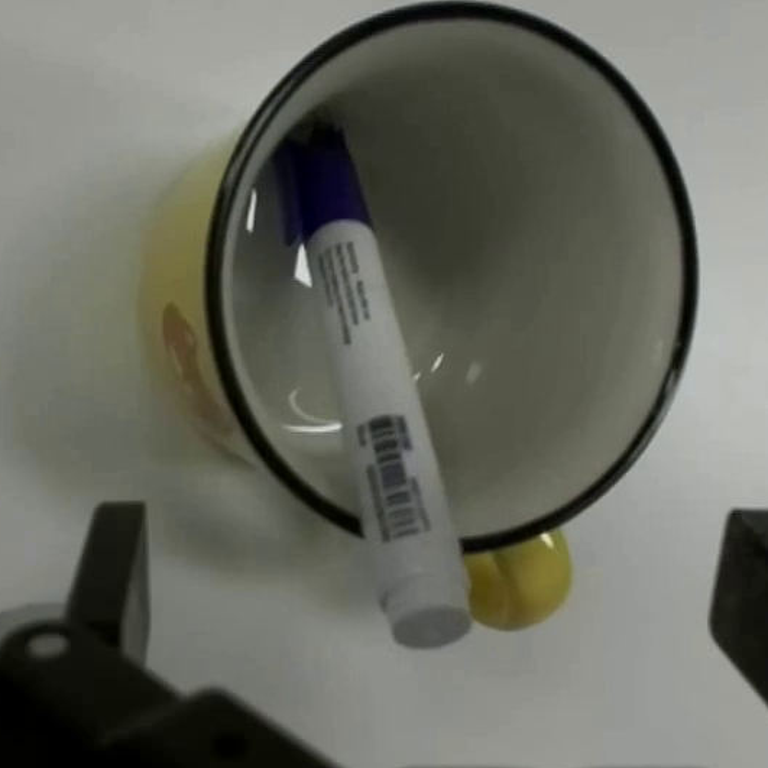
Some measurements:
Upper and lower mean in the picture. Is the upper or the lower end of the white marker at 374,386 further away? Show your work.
Ends: lower 437,646; upper 312,126
Axis, upper to lower (right, down, forward): [0.19, 0.76, -0.63]
Result: Upper
